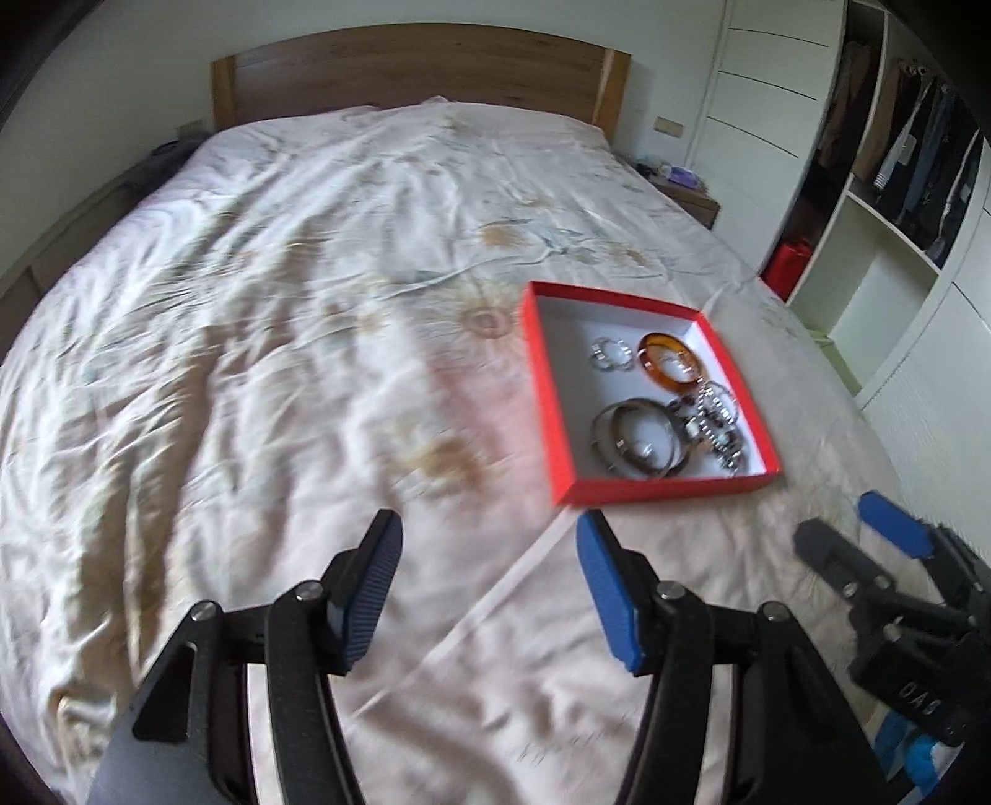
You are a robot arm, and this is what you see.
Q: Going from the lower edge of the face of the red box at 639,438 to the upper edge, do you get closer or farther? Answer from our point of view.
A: Farther.
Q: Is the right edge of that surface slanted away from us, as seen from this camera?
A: Yes.
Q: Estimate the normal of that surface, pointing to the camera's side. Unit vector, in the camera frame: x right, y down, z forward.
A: x=0.12, y=-0.62, z=-0.77
